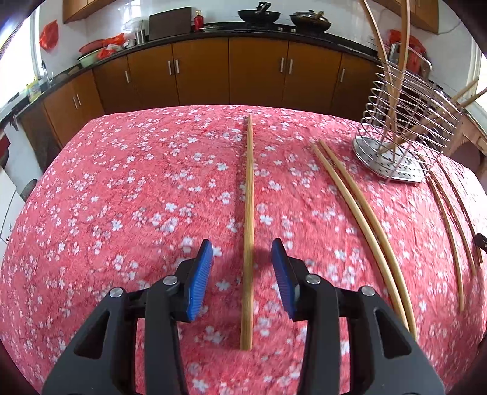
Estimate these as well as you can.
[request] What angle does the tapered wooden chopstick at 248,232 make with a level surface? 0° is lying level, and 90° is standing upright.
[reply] 0°
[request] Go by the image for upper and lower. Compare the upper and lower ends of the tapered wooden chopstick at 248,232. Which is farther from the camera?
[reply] the upper end
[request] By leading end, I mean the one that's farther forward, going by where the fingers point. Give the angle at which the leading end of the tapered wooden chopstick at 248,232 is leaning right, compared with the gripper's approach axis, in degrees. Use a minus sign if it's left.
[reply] 2
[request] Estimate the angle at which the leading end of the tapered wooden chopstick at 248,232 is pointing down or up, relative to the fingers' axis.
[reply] 36° up
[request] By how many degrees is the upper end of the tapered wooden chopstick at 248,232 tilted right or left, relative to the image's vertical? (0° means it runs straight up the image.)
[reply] 1° right
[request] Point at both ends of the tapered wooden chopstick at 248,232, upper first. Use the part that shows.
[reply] 250,113 and 246,350
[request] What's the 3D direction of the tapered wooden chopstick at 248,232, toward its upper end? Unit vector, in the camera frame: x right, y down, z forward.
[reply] (0.03, -0.78, 0.62)
